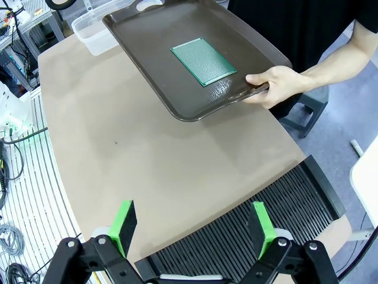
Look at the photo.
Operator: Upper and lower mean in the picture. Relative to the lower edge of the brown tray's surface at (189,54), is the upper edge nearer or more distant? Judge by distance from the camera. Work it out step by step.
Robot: Normal (right, down, forward): [0.03, -0.43, -0.90]
Result: more distant
